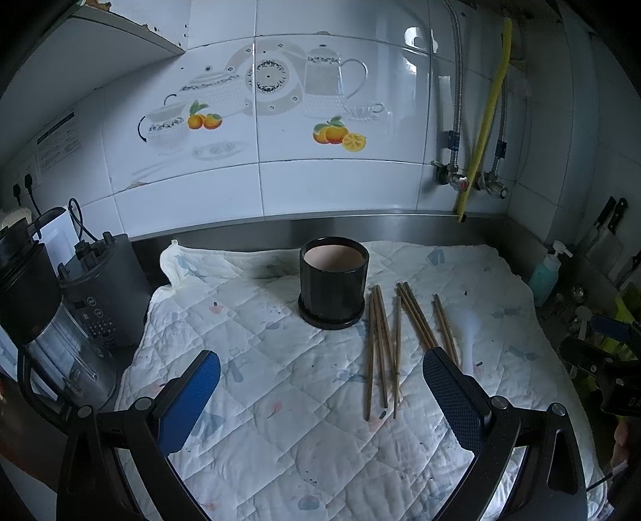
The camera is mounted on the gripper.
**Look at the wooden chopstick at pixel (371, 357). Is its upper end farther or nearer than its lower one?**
farther

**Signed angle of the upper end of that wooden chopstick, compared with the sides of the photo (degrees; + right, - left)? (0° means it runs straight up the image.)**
2

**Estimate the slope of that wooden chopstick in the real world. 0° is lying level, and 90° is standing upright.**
0 deg

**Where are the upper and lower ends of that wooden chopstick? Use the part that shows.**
(372, 292) and (368, 421)

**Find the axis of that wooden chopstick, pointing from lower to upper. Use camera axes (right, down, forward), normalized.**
x=0.15, y=-0.56, z=0.81

